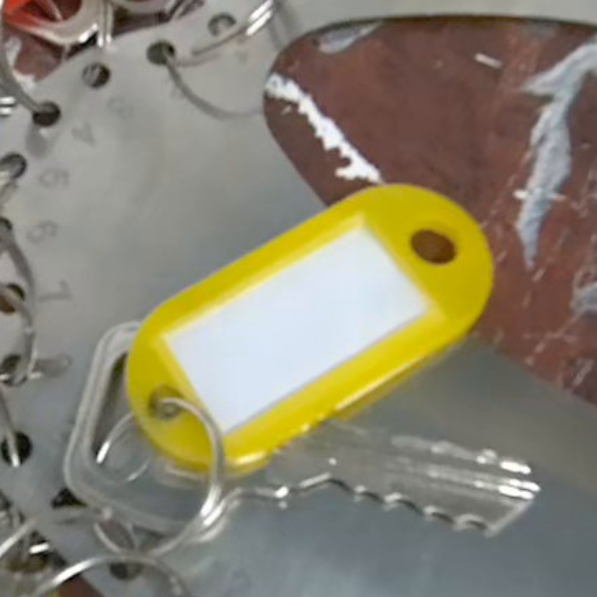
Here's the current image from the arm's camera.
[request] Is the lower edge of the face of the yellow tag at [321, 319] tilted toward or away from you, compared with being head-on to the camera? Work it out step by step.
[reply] Normal (right, down, forward): (0.08, -0.50, -0.86)
Result: toward
